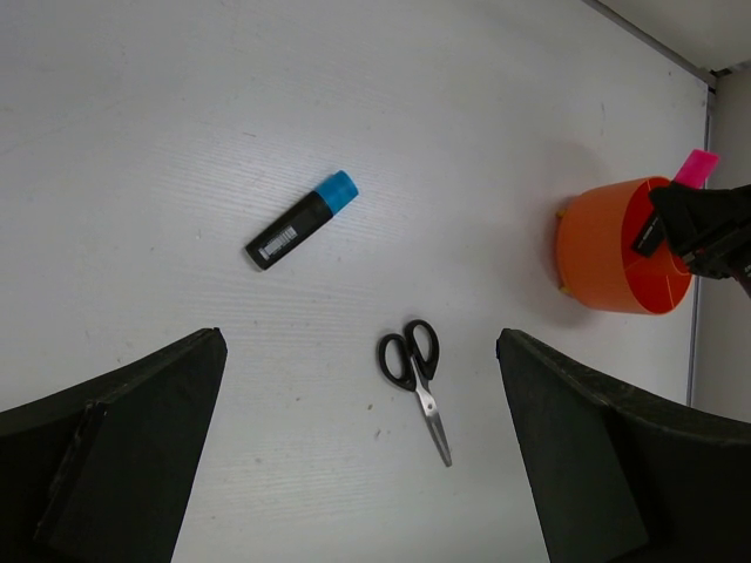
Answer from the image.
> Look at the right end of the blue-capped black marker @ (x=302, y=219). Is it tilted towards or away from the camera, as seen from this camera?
Away.
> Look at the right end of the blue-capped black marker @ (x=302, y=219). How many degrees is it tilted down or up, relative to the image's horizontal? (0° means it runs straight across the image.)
39° up.
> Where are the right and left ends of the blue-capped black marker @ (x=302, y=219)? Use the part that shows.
(x=351, y=180) and (x=253, y=259)
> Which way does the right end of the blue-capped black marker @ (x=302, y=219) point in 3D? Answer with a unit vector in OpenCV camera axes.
x=0.68, y=-0.65, z=0.34
